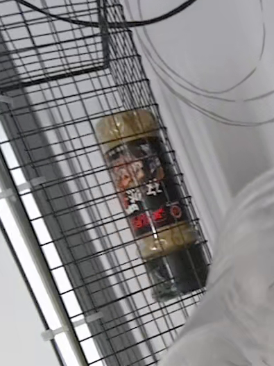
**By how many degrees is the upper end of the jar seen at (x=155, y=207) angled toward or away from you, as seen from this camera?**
away from me by 4 deg

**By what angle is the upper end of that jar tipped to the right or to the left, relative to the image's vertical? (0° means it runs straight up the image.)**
to the left by 22 deg

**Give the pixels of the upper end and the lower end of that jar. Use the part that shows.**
(x=117, y=112) and (x=189, y=293)

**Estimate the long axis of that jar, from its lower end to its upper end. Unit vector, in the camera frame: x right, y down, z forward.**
[-0.35, -0.93, 0.13]

